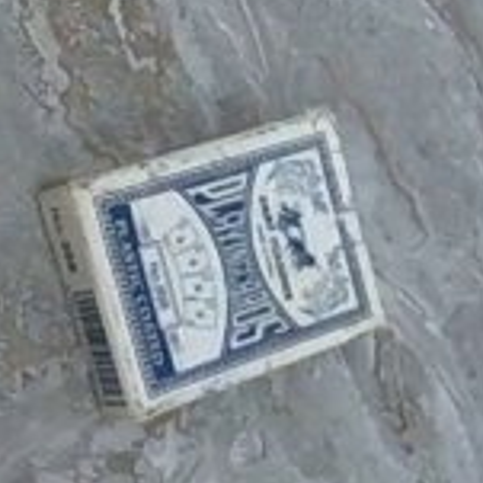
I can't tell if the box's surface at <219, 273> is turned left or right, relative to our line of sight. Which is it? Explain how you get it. Normal (right, down, forward): (0.61, -0.11, -0.79)
Result: Right
